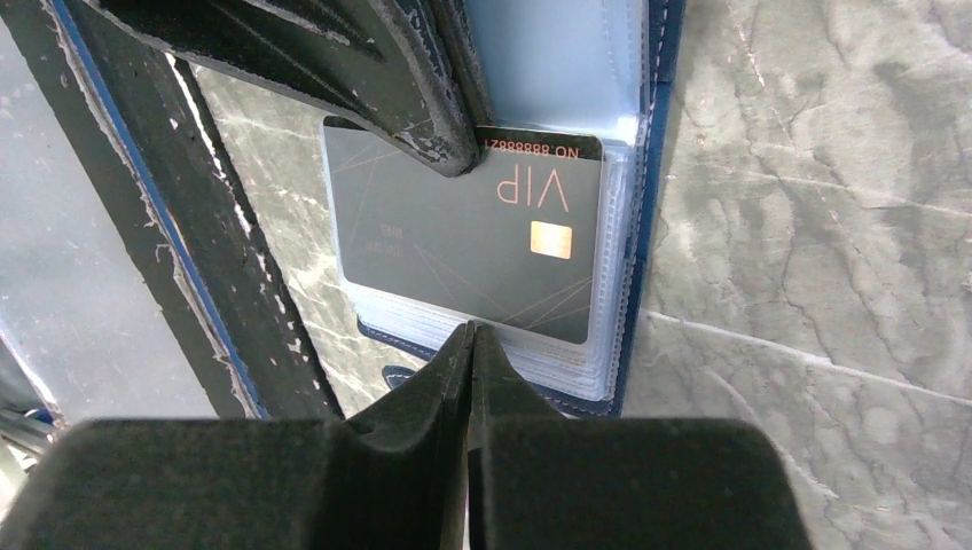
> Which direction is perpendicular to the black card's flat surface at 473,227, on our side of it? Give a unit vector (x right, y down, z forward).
(-0.51, 0.41, -0.76)
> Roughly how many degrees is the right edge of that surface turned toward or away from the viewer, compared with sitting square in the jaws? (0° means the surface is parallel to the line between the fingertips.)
toward by 29°
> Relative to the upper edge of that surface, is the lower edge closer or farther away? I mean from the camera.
farther away
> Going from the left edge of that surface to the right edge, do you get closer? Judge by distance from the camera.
yes
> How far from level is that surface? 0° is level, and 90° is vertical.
1°
